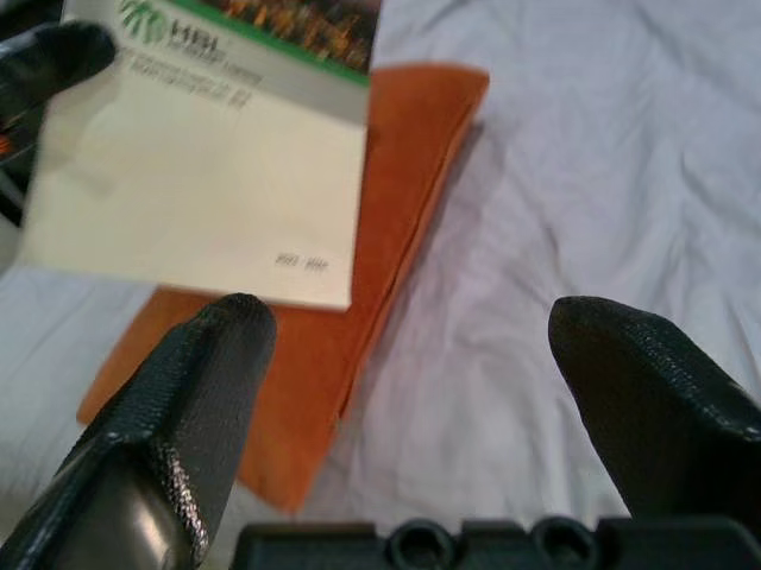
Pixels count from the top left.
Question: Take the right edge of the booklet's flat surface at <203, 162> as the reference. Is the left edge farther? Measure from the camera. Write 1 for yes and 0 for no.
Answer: 0

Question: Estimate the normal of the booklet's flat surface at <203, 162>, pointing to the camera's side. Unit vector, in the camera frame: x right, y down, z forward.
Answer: x=0.58, y=-0.03, z=-0.82

